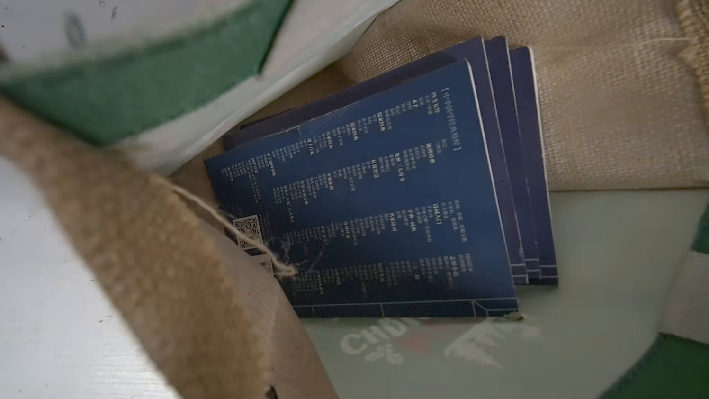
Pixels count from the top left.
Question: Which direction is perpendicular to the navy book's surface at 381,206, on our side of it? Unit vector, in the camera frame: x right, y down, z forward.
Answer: (-0.14, 0.21, -0.97)

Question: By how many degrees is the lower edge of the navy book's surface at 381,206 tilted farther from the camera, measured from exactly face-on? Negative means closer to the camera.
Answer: 13

